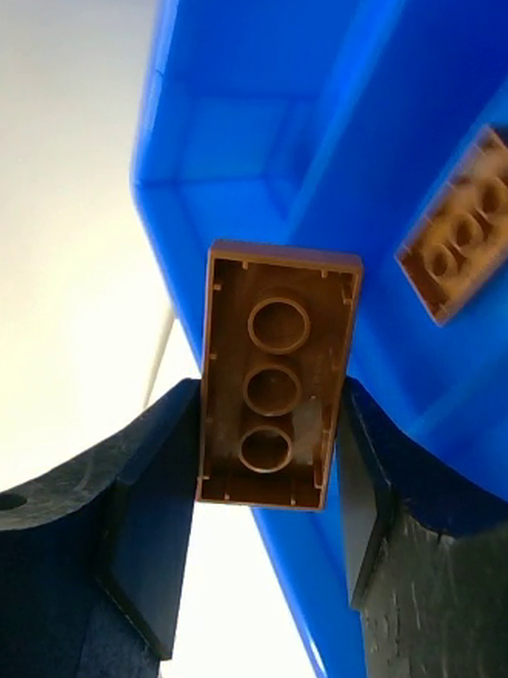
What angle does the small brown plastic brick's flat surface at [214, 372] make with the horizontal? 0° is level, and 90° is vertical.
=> 59 degrees.
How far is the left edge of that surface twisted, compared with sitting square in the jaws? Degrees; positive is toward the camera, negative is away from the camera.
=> 0
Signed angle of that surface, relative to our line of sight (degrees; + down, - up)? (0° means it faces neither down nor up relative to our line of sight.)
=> 28
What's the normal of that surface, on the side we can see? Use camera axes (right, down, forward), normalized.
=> (-0.07, 0.42, -0.90)
